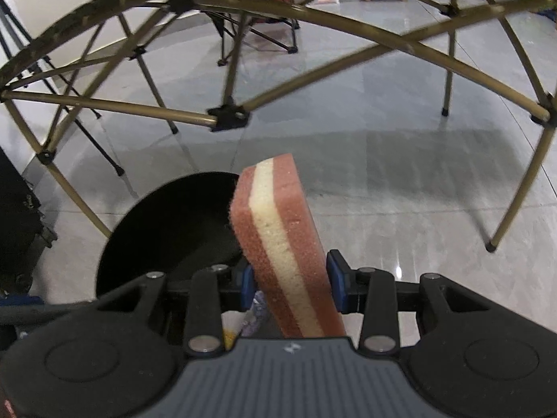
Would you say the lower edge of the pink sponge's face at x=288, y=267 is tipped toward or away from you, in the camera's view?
Away

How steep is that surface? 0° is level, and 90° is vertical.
60 degrees

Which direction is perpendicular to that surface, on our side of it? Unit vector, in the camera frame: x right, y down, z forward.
[0.01, 0.38, -0.93]

